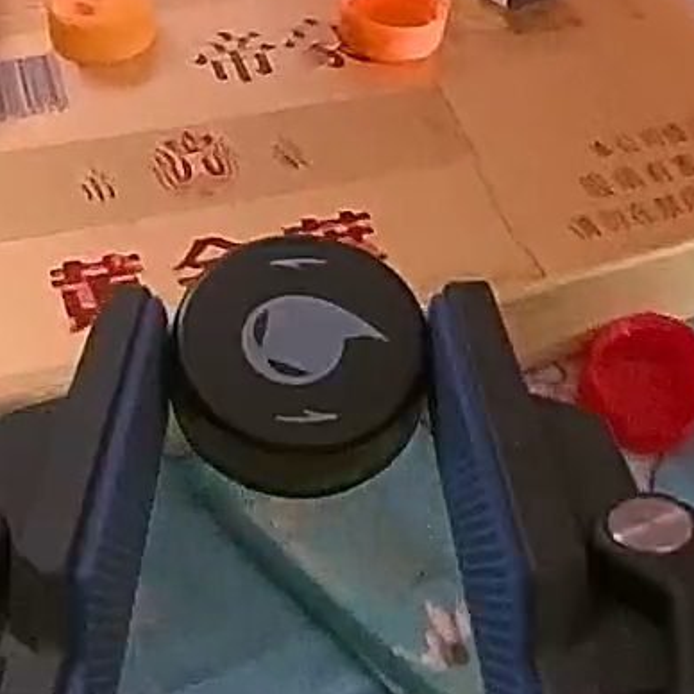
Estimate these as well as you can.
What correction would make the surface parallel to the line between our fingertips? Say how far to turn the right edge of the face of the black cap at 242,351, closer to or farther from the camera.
0°.
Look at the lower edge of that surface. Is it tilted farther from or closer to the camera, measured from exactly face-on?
Closer.
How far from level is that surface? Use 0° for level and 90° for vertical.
5°.
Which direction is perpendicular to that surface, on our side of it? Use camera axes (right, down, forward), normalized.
x=0.05, y=-0.52, z=-0.86
